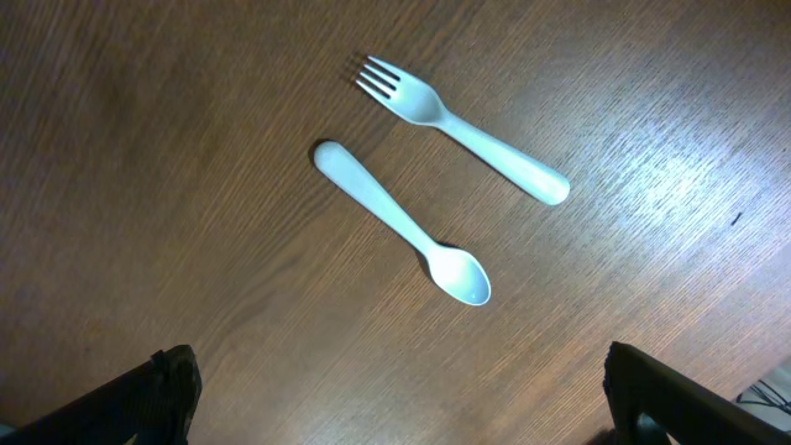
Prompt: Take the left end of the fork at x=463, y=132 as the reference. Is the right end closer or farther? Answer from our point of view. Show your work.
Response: Ends: right x=565, y=197; left x=362, y=68
Axis, left to right (right, down, forward): [0.86, 0.48, 0.19]
Result: farther

